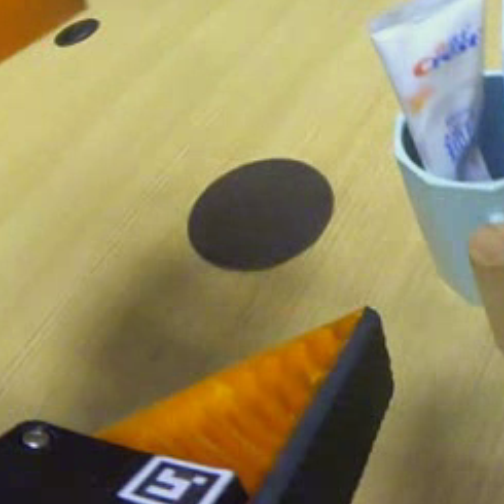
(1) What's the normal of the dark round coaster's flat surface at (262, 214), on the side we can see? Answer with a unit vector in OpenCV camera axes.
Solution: [-0.39, -0.54, -0.74]
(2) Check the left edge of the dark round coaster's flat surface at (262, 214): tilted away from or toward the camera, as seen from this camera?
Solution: Away from the camera
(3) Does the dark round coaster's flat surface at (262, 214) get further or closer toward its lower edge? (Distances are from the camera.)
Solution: Closer
